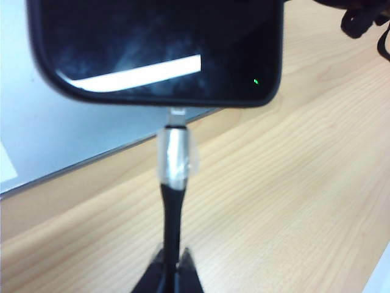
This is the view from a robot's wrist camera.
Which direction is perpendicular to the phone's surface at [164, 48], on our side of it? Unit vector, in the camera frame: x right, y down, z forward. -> (0.51, 0.10, -0.86)
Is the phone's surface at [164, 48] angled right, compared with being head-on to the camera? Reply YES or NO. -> YES
